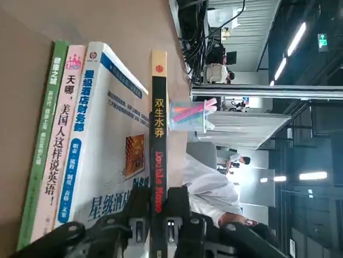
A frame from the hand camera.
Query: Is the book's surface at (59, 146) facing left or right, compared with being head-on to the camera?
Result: Left
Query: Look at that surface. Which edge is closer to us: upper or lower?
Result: The lower edge
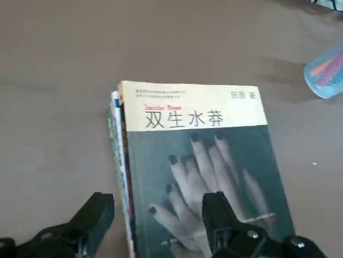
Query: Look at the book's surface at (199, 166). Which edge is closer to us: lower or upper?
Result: The lower edge
